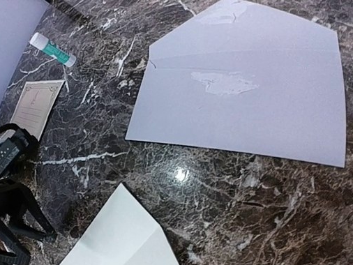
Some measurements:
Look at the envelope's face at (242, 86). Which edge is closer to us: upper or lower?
Lower.
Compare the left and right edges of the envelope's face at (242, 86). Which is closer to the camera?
Right.
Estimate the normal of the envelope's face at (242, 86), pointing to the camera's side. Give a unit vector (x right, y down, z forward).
(-0.43, -0.36, -0.83)
